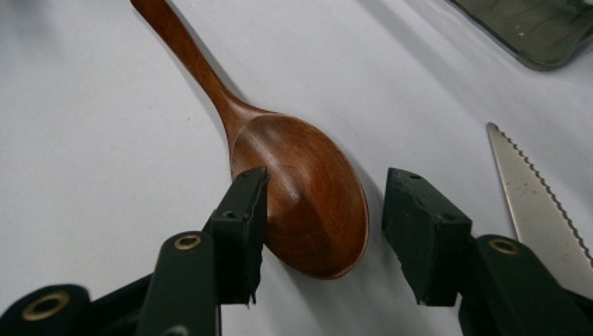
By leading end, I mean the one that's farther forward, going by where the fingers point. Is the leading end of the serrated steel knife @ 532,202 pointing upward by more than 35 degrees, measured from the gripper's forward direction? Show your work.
Ends: upper 488,123; lower 588,299
Axis, lower to upper (right, down, forward): (-0.20, -0.89, 0.41)
Fingers: (-0.01, -0.31, 0.95)
Result: Yes.

